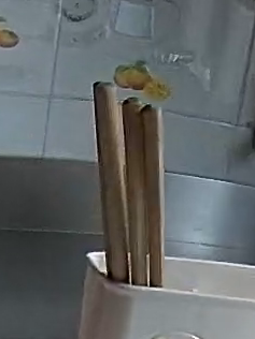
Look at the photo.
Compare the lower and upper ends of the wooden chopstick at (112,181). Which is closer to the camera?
upper
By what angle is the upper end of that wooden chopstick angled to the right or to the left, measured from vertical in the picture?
4° left
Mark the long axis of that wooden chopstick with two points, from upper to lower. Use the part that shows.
(105,81) and (118,281)
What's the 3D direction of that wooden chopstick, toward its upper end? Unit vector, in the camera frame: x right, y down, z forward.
(-0.04, -0.87, -0.49)
